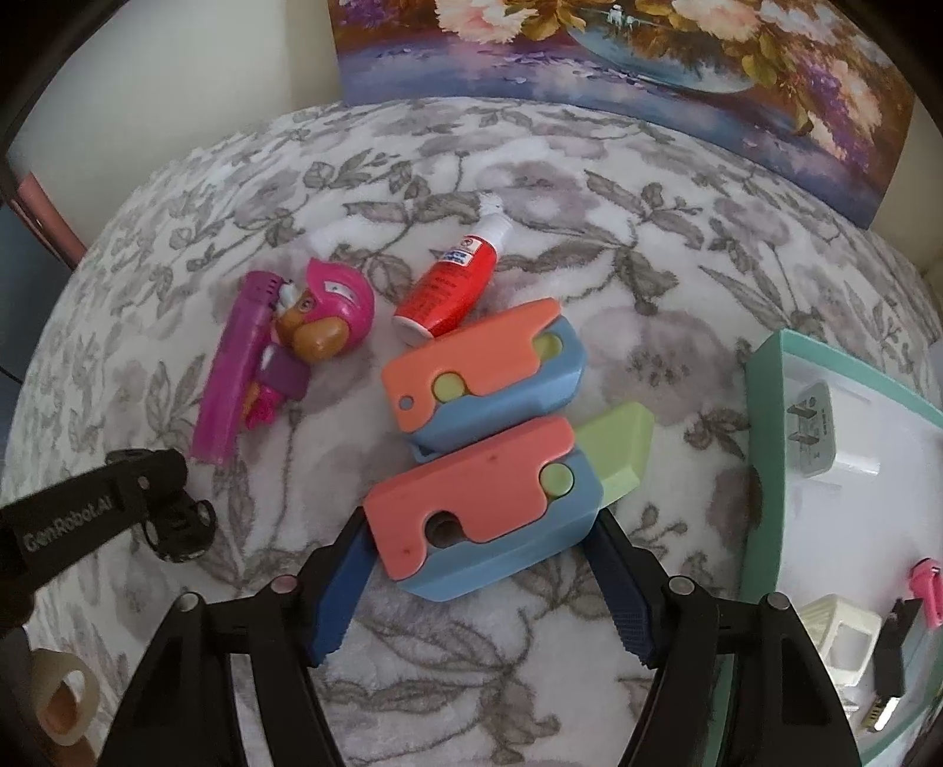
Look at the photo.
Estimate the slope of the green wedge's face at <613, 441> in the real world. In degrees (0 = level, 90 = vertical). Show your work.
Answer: Normal (right, down, forward): [-0.13, -0.48, -0.87]
Up: [-0.08, -0.41, -0.91]
Result: 5 degrees
